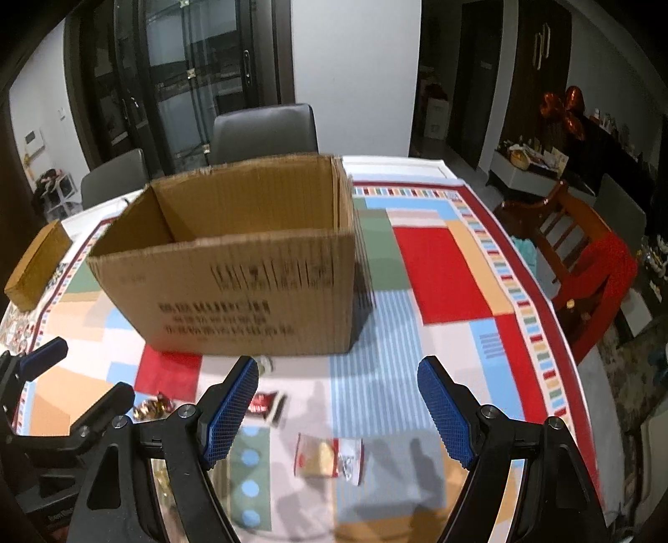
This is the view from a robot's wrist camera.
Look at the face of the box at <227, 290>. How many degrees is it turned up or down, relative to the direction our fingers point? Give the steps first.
Normal (right, down, forward): [0.04, 0.70, -0.71]
Fingers: [0.01, -0.20, 0.98]
Result: 34 degrees down
